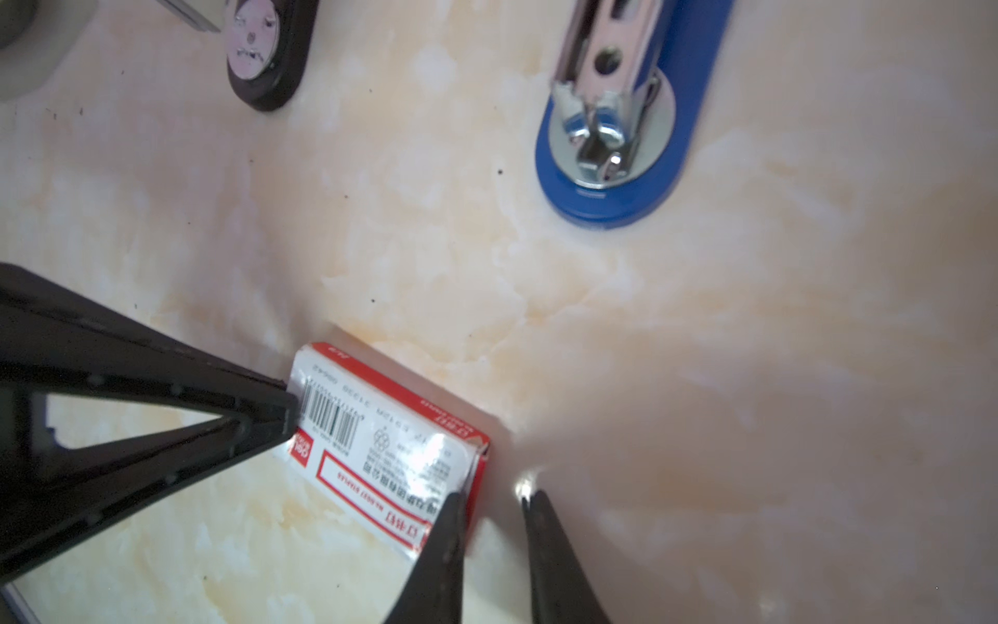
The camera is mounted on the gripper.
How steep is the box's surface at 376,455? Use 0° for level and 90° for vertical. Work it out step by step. Normal (right, down, forward): (-0.33, -0.02, -0.94)
Up: (-0.37, -0.02, -0.93)
Result: 2°
